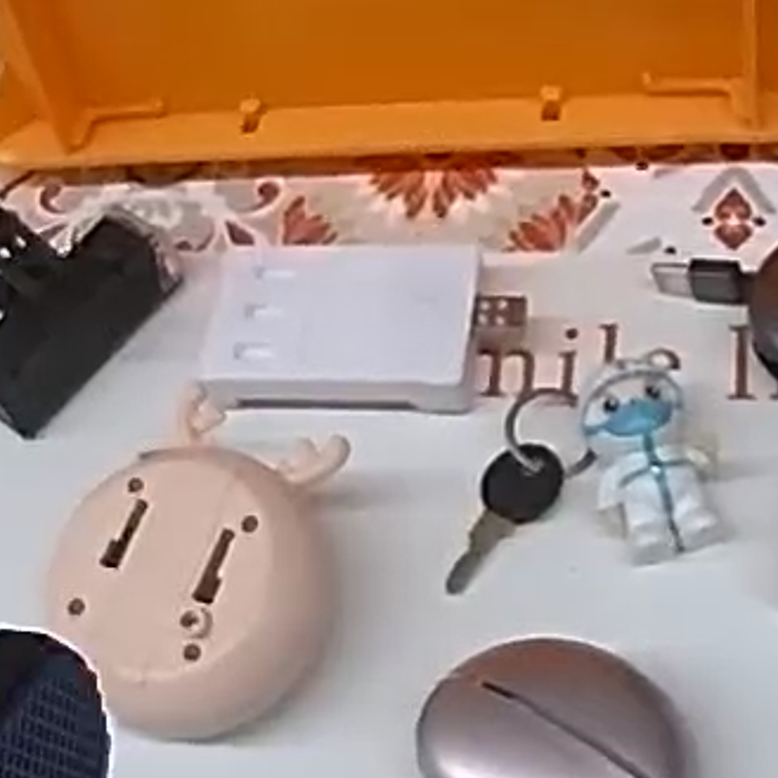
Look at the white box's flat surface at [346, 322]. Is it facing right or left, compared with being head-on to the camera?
left
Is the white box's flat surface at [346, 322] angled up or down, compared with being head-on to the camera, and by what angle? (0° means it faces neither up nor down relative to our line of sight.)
39° up
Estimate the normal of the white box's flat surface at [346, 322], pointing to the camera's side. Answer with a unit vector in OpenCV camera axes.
x=-0.21, y=-0.57, z=-0.79
